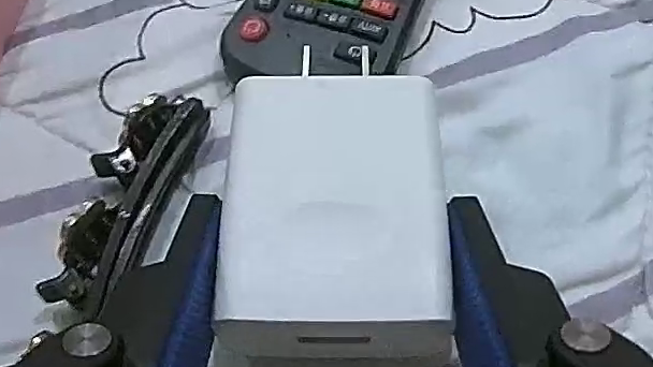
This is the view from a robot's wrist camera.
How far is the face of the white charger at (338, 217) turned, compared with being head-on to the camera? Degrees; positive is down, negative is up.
-26
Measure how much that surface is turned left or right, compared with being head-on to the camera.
left by 1 degree
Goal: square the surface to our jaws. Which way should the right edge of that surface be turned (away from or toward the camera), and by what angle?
turn it away from the camera by 2 degrees
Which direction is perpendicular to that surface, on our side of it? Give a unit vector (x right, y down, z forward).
(-0.03, -0.49, -0.87)
